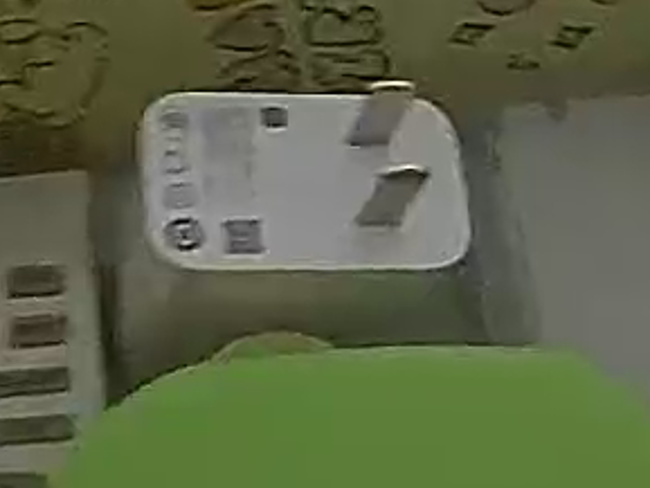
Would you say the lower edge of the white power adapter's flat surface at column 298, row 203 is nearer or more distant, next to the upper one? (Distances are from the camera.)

Nearer

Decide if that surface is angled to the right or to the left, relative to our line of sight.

Right

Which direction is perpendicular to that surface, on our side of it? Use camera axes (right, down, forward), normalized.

x=0.22, y=-0.38, z=-0.90

